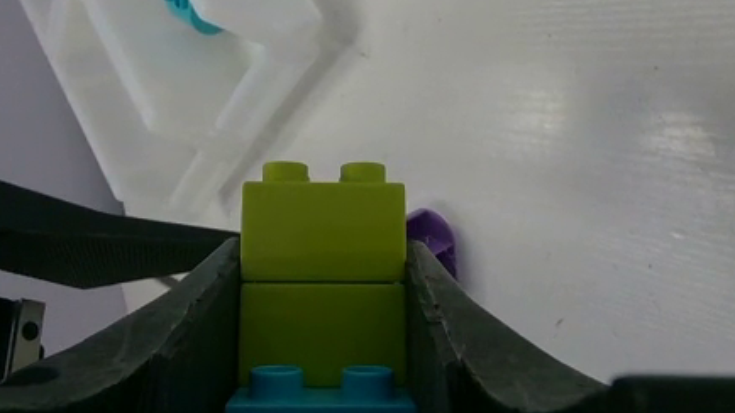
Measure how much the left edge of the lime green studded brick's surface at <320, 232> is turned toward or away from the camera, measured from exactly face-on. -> 1 degree toward
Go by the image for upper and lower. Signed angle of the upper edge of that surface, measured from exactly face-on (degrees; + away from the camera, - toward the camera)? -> 6
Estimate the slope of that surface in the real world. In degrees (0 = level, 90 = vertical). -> 60 degrees
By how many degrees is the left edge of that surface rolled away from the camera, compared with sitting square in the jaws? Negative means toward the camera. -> -4
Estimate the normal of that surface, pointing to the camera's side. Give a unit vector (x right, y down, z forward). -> (0.08, -0.15, -0.99)
